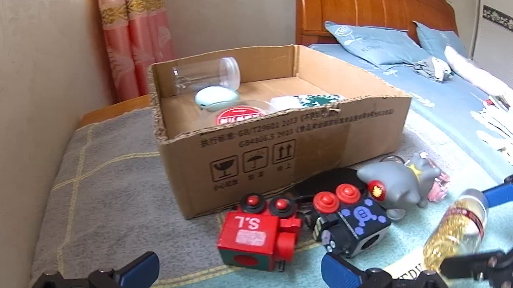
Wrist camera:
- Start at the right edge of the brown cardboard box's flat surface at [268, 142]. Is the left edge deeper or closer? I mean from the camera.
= Closer
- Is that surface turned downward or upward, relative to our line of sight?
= Down
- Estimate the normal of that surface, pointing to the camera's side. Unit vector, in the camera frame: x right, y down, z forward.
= [0.42, 0.50, -0.76]
